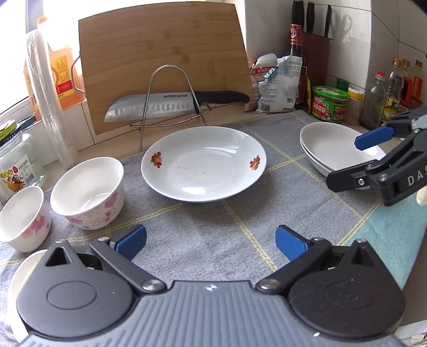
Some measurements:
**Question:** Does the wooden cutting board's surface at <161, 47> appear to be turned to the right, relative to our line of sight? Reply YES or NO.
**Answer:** YES

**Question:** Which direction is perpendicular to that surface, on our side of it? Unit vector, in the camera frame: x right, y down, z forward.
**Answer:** (0.43, 0.26, -0.87)

